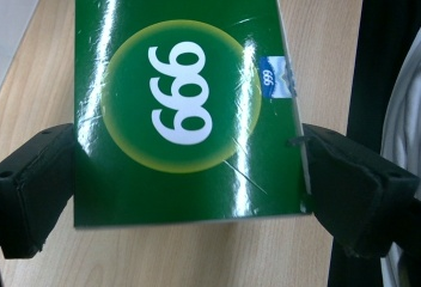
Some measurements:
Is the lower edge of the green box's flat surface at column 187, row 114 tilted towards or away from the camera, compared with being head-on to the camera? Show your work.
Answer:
Normal (right, down, forward): x=0.15, y=-0.15, z=-0.98
Result: Towards the camera
